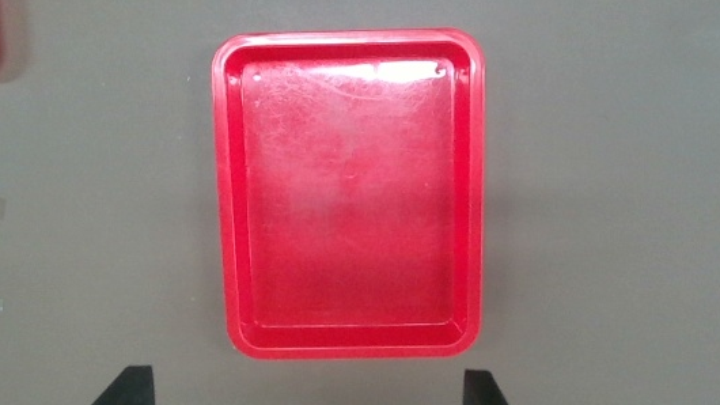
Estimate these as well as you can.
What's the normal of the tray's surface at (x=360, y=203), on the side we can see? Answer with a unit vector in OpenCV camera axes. [0.00, 0.17, -0.99]
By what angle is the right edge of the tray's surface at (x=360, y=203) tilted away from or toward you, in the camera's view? 0°.
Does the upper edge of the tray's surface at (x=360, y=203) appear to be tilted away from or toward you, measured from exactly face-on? Toward.
